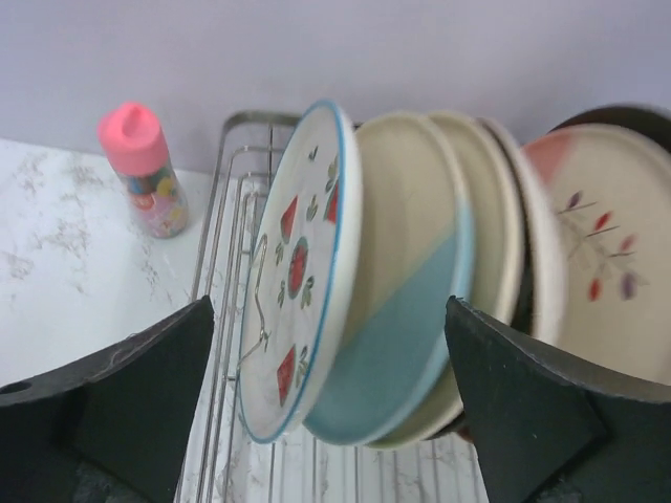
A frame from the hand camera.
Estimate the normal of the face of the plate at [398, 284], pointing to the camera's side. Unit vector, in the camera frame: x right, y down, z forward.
[-0.87, -0.21, -0.45]
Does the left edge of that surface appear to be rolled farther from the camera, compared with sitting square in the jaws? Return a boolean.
true
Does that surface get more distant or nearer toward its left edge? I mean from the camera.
more distant
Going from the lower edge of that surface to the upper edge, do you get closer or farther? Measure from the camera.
farther
